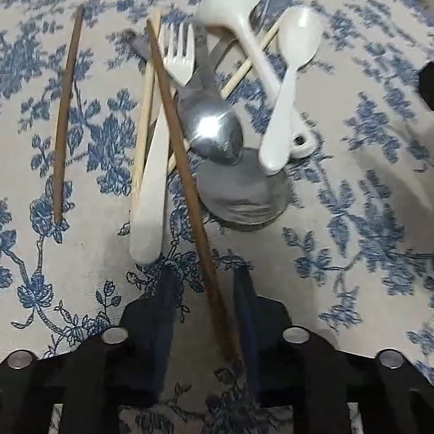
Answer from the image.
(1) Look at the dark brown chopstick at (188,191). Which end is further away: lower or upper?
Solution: The upper end
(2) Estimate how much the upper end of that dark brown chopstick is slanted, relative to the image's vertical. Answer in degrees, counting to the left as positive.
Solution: 14
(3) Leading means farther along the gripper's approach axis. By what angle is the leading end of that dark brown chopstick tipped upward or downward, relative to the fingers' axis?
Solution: 51° upward
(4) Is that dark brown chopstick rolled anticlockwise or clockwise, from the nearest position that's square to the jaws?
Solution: Anticlockwise
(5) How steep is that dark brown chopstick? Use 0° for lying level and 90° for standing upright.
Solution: 3°
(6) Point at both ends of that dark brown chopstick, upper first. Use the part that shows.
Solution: (149,20) and (231,361)
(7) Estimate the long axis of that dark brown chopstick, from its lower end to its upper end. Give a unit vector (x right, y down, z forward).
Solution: [-0.25, -0.91, 0.32]
